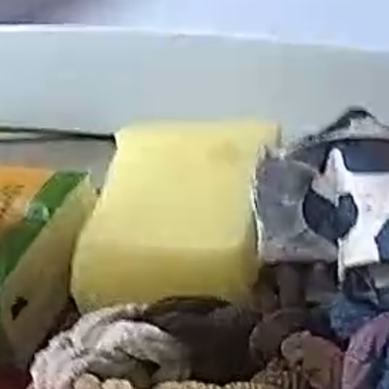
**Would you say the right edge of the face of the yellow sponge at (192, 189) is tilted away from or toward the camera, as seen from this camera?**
toward

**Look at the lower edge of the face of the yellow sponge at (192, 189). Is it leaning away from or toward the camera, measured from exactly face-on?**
toward

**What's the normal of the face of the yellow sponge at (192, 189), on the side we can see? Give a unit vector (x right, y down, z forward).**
x=-0.19, y=-0.81, z=-0.56

